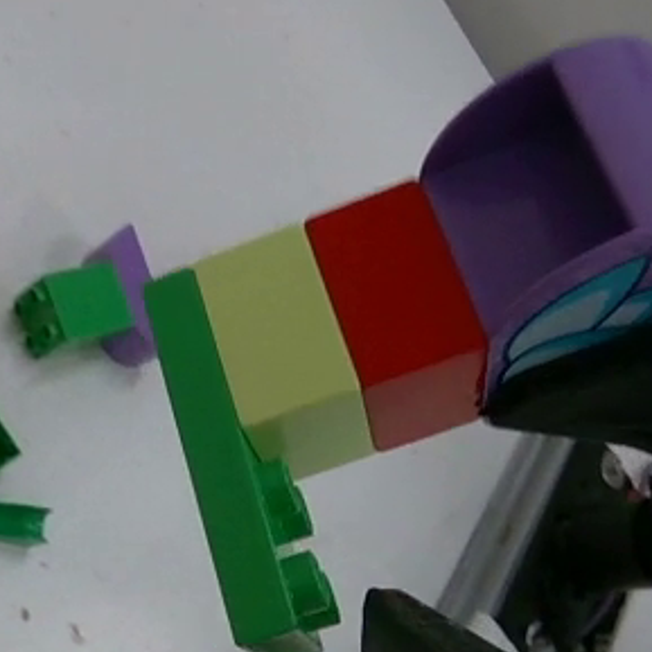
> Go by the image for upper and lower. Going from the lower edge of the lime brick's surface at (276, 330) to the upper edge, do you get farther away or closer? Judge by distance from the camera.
farther away
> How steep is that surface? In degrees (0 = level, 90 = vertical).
50°
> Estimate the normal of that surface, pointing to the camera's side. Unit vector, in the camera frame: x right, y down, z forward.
x=-0.10, y=-0.29, z=-0.95
